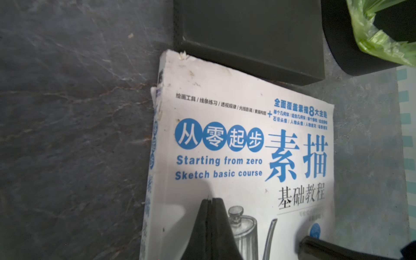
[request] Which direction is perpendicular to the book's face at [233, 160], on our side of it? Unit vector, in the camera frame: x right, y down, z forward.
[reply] [0.43, -0.02, -0.90]
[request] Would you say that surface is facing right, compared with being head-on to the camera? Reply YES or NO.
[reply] YES
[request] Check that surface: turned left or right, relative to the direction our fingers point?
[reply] Right.
